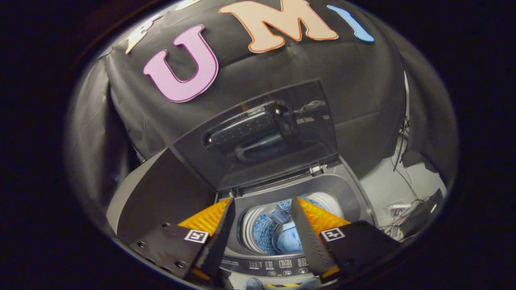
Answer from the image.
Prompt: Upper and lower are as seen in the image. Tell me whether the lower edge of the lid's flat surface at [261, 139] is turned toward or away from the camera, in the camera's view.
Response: away

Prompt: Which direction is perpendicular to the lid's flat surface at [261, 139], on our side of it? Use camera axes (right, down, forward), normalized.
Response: x=-0.05, y=0.51, z=-0.86

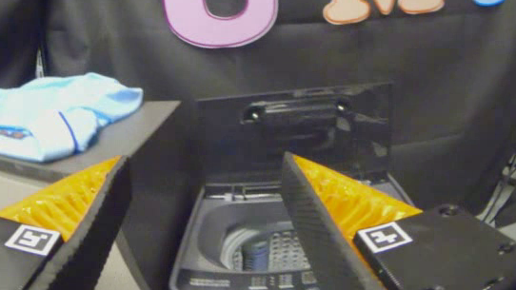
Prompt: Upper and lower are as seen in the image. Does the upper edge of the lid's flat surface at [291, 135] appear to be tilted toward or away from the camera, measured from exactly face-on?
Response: toward

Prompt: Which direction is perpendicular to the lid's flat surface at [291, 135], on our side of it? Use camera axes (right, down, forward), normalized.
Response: x=-0.02, y=0.40, z=-0.92

